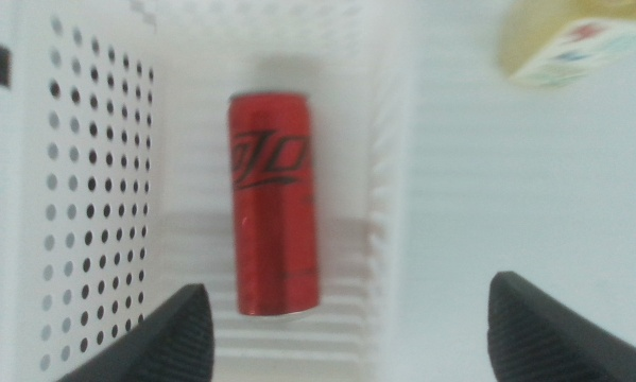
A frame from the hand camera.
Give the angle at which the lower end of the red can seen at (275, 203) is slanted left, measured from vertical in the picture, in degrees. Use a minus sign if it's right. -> -3
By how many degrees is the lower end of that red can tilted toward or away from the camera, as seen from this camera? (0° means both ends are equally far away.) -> away from the camera by 2 degrees
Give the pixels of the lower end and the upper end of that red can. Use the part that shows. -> (281, 314) and (269, 92)
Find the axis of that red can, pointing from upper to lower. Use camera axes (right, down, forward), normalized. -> [0.05, 1.00, 0.01]
